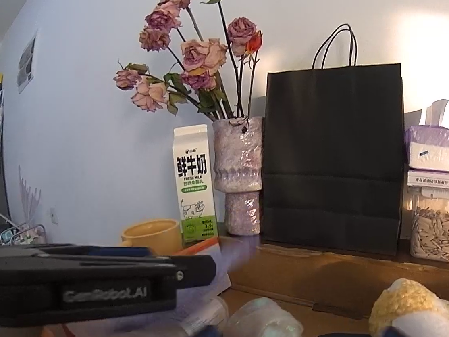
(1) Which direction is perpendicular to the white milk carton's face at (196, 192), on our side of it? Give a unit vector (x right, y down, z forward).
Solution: (0.04, 0.04, -1.00)
